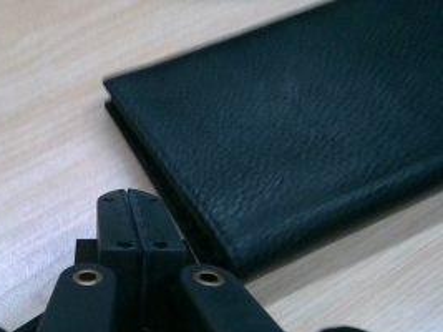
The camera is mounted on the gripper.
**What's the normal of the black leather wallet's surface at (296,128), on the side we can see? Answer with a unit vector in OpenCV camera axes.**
(0.20, -0.59, -0.78)

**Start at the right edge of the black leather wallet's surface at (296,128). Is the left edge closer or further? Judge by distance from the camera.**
closer

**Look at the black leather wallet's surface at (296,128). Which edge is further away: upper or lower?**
upper

